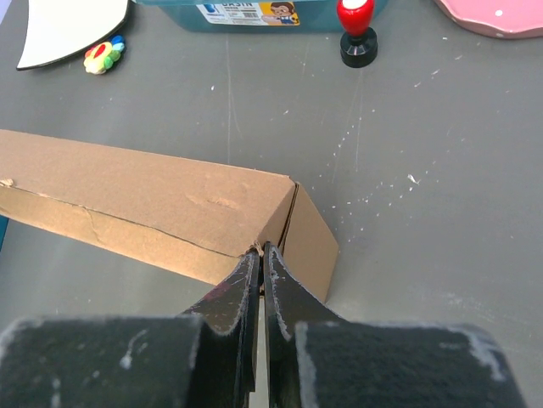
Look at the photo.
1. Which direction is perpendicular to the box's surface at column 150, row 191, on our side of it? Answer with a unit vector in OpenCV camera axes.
(-0.11, -0.72, -0.68)
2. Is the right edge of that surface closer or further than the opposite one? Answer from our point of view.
Closer.
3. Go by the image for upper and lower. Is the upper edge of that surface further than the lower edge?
Yep.
